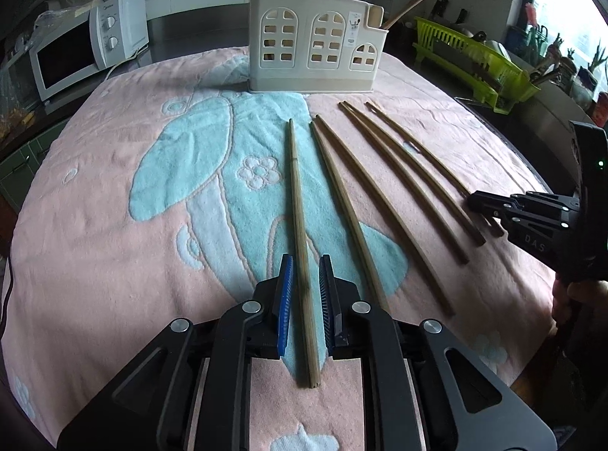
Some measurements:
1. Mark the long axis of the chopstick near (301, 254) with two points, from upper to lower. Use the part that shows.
(290, 119) and (315, 387)
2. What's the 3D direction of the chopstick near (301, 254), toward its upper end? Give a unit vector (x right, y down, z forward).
x=-0.08, y=-0.85, z=0.53
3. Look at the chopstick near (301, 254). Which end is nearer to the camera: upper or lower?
lower
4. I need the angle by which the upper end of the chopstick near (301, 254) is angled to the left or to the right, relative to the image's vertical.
left by 5°
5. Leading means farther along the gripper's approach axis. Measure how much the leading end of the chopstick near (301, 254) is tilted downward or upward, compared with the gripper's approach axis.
up by 37°
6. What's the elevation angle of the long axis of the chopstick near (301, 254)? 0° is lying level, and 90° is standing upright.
1°
